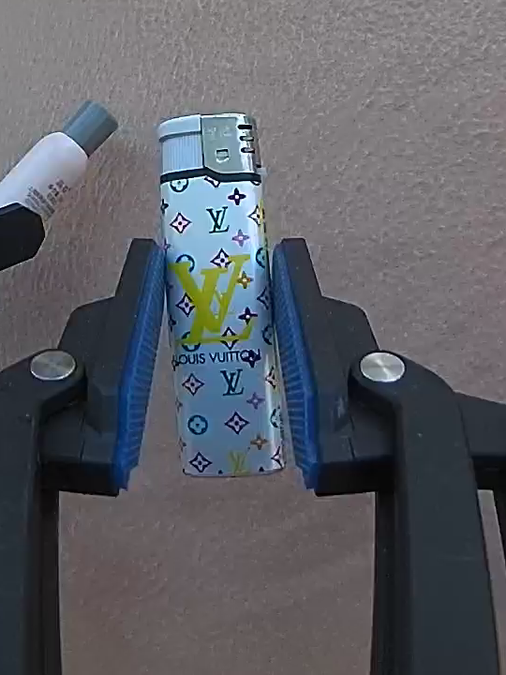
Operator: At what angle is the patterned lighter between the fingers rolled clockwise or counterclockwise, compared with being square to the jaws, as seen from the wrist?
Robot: Counterclockwise by 5 deg
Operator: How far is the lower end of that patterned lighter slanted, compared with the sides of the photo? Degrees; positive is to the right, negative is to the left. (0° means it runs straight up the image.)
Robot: 4
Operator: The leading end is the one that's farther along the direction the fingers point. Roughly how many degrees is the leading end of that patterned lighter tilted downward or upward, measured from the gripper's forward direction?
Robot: Upward by 54 deg
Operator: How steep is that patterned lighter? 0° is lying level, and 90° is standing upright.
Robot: 6 deg
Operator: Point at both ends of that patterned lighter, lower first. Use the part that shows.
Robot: (232, 477) and (208, 113)
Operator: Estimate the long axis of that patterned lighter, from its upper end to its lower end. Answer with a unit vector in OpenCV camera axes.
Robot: [0.08, 1.00, 0.03]
